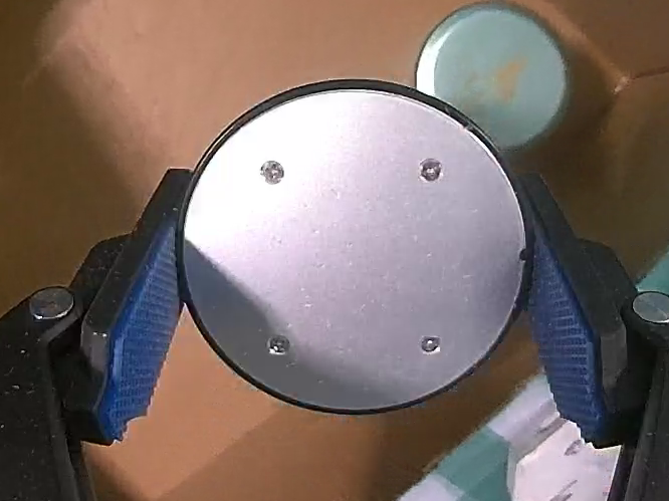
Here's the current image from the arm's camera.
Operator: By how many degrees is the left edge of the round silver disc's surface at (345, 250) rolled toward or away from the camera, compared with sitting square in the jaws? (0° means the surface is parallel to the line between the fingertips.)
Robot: 1° away
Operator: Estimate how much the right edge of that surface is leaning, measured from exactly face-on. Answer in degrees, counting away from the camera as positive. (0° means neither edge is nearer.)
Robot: -2
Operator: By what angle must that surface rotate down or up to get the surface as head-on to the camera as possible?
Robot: turn it 14° up
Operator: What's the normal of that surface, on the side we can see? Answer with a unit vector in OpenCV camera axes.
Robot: x=-0.04, y=0.25, z=-0.97
